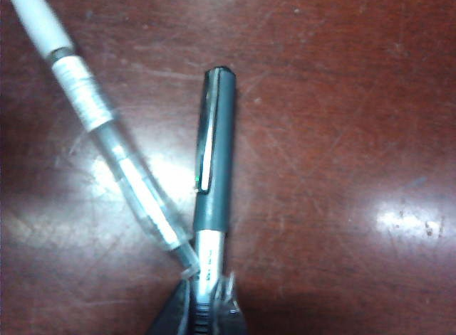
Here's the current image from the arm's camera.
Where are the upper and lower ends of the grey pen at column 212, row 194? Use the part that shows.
column 220, row 66 and column 204, row 334
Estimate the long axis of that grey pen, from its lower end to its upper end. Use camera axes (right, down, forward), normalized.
x=0.05, y=-0.98, z=0.20
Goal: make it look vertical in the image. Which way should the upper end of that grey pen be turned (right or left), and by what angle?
turn it 4° left
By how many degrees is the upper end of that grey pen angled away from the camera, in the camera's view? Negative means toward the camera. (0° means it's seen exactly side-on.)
7
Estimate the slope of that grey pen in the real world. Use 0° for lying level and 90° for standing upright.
2°
